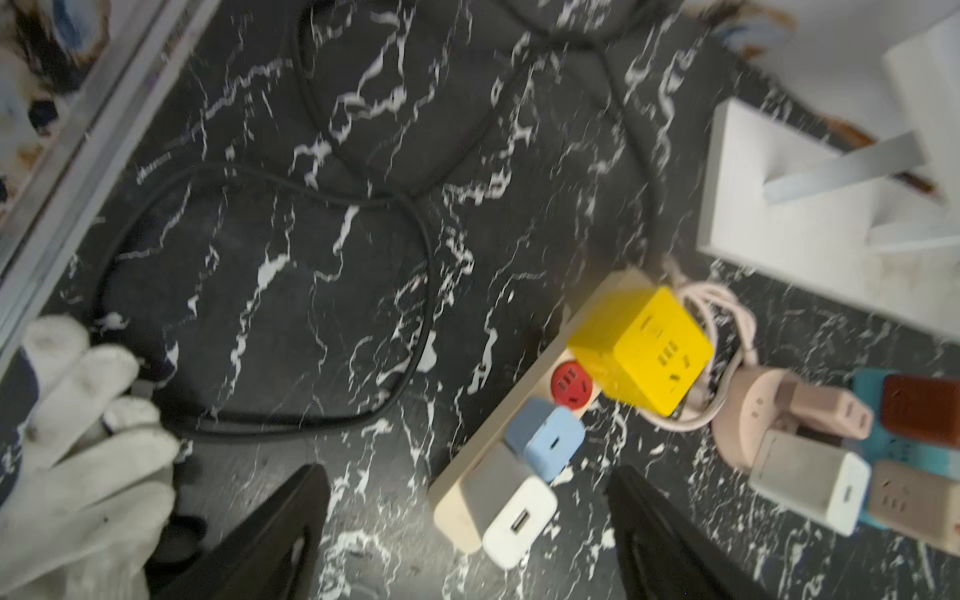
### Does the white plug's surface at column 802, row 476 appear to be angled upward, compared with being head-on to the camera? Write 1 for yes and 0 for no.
1

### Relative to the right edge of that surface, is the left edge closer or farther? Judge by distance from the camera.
Farther.

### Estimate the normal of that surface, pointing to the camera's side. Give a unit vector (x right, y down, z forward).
(-0.86, -0.47, -0.18)

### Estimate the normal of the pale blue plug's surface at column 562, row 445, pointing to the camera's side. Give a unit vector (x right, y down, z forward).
(0.23, -0.10, -0.97)

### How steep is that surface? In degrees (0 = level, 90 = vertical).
3°.

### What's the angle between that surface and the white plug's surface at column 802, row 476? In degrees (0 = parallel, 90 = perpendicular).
89°.

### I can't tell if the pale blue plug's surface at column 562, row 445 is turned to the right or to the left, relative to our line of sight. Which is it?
To the right.

